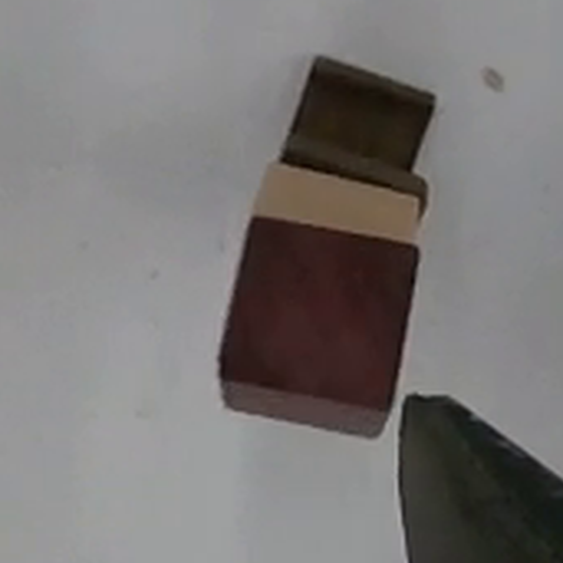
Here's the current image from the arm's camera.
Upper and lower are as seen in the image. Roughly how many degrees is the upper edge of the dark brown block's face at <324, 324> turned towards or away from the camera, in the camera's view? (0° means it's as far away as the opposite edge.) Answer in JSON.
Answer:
{"direction": "away", "degrees": 3}
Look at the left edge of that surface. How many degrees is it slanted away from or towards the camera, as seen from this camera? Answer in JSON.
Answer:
{"direction": "towards", "degrees": 6}
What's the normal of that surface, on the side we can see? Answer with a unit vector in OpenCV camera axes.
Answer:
(0.07, -0.09, -0.99)
